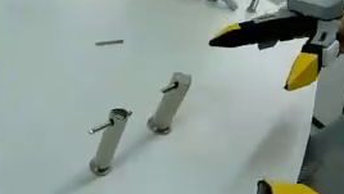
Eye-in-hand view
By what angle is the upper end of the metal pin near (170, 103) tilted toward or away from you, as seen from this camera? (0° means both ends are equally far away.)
toward by 36 degrees
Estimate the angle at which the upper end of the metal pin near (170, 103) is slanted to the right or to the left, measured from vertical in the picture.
right by 27 degrees
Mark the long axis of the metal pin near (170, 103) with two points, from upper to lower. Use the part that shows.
(185, 73) and (155, 132)
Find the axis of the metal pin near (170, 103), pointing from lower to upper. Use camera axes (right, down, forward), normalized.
(0.37, -0.74, -0.56)
